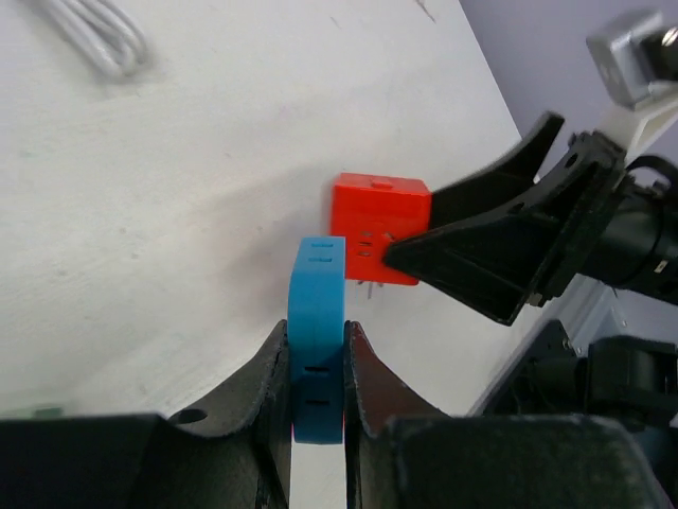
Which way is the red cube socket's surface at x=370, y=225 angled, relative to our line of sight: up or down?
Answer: down
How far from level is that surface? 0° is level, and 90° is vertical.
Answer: 50°
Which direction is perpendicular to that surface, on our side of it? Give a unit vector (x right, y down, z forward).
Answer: x=-0.12, y=0.27, z=-0.95
